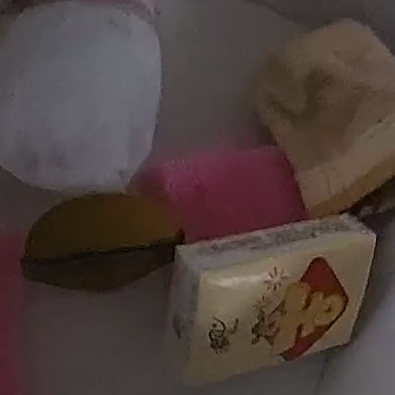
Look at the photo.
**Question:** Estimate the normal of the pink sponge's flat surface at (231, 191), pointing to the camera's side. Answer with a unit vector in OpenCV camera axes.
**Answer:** x=0.35, y=-0.24, z=-0.91

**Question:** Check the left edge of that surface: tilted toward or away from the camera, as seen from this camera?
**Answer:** Toward.

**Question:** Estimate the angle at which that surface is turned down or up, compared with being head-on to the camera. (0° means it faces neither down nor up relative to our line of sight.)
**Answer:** Up by 16°.

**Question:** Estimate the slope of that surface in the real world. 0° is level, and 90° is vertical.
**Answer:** 3°.

